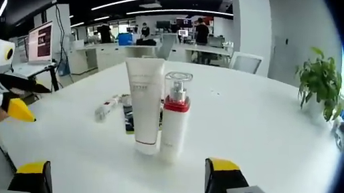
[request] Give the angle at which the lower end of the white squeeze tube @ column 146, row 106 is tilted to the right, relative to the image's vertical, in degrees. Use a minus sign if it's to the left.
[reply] -1
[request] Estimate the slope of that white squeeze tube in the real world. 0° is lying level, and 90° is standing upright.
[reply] 87 degrees
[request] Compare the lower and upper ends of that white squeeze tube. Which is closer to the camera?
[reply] the upper end
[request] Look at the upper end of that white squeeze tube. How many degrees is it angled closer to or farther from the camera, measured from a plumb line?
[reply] farther from the camera by 3 degrees
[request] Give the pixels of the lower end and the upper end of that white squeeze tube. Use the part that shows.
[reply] column 145, row 154 and column 146, row 57
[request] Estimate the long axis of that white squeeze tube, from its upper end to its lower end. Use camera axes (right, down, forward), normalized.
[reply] x=-0.07, y=0.93, z=0.36
